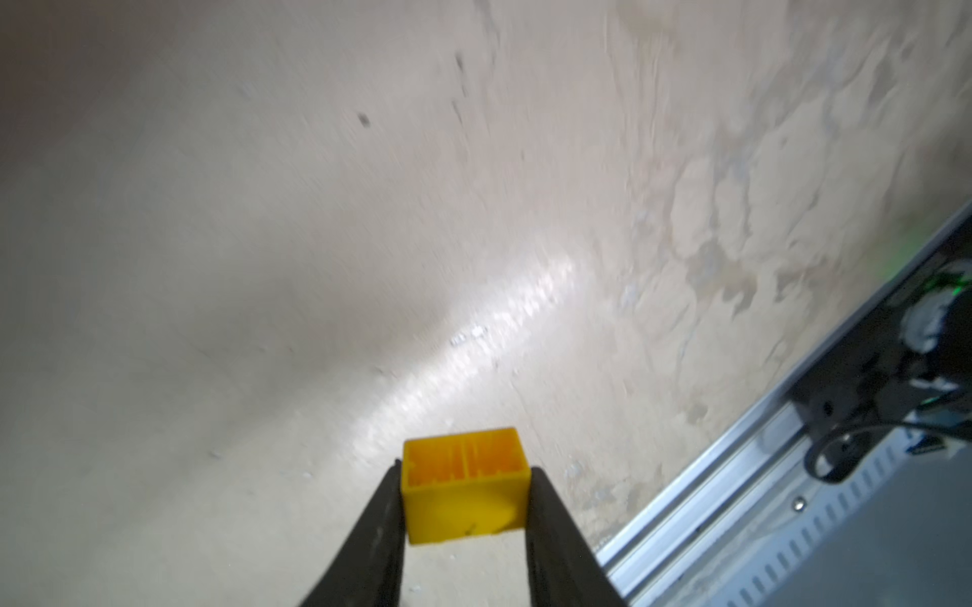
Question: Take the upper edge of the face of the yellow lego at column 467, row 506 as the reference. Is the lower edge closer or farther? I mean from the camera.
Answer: Farther

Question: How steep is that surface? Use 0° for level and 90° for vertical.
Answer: 8°

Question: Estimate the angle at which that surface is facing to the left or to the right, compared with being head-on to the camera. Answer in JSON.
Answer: {"direction": "right", "degrees": 9}

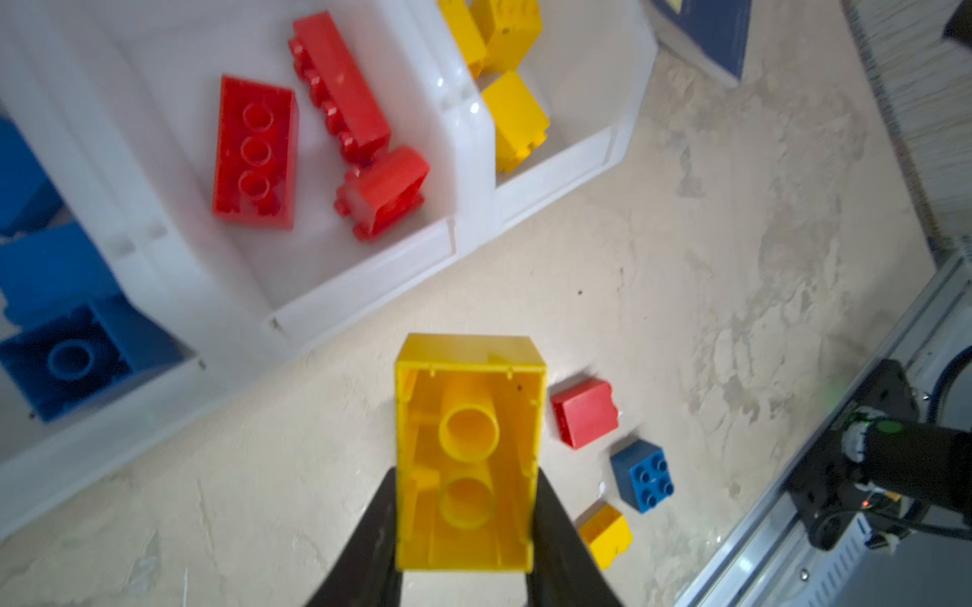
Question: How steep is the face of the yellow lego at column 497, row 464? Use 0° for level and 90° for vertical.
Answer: 19°

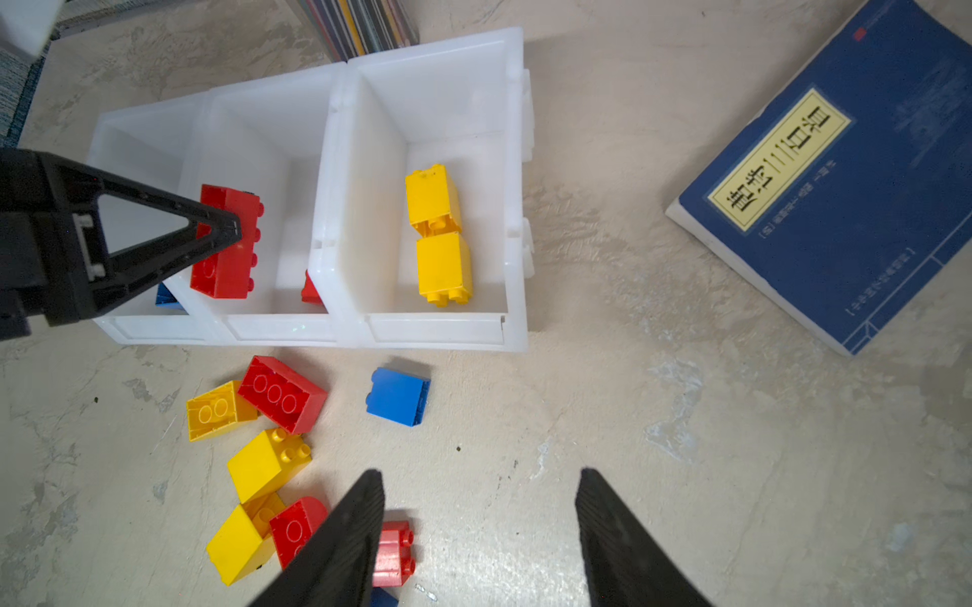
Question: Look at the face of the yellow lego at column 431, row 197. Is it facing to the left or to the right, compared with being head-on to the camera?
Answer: Left

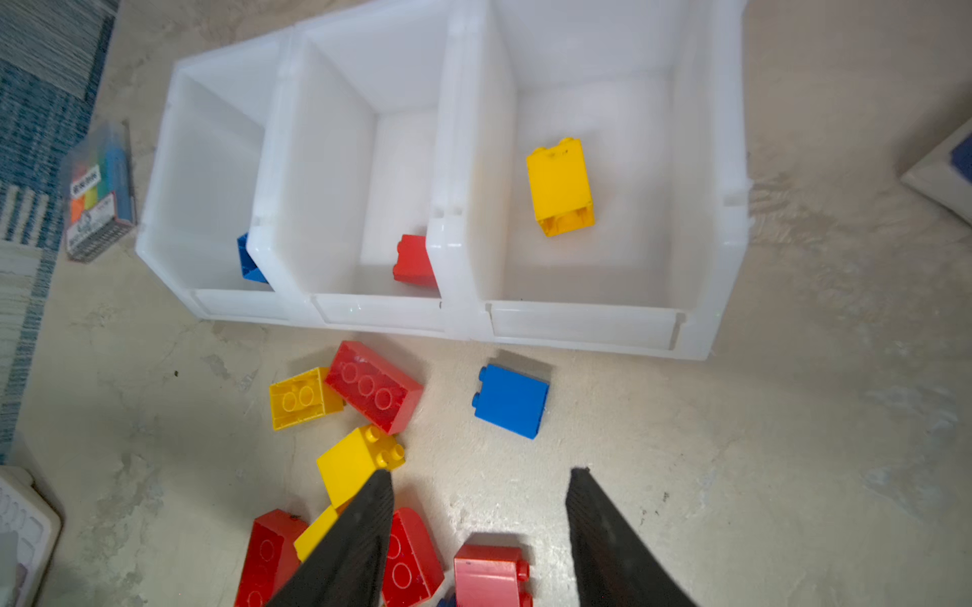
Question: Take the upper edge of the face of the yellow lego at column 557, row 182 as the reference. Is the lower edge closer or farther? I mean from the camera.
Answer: Closer

